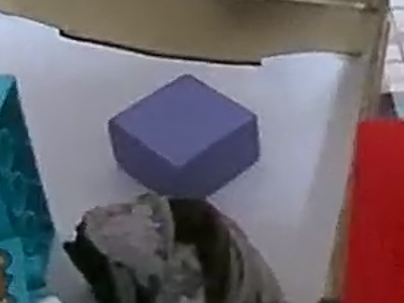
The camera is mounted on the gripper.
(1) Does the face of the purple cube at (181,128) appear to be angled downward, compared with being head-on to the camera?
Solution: No.
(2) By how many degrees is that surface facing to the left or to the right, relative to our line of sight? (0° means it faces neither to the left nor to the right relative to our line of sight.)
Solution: To the left by 9°.
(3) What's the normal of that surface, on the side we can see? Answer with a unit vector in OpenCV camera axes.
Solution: (-0.09, -0.75, -0.66)
